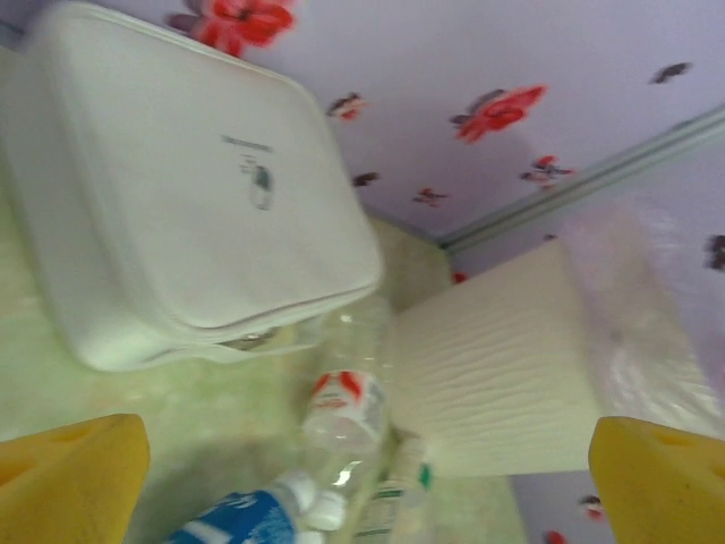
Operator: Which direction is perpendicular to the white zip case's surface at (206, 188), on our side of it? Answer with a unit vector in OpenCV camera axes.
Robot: [0.78, -0.35, -0.52]
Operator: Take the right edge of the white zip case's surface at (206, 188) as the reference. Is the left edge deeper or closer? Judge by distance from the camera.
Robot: closer
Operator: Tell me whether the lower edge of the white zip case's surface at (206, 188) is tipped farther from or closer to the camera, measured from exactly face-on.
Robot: closer to the camera
